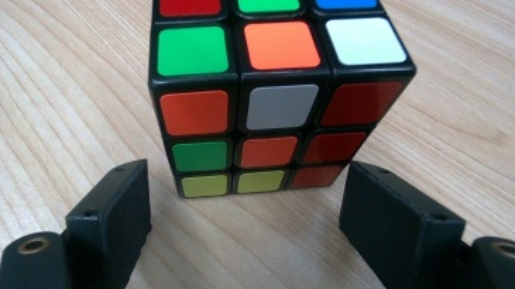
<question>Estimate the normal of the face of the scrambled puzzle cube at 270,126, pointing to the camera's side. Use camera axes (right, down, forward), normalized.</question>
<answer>[0.14, 0.82, -0.55]</answer>
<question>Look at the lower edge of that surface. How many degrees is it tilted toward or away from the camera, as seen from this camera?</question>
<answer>53° away from the camera.</answer>
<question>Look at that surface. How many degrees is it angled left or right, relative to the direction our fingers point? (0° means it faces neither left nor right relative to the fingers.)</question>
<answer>5° right.</answer>
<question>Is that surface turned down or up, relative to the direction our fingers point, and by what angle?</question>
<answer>43° down.</answer>
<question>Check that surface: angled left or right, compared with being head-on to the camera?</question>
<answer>Right.</answer>
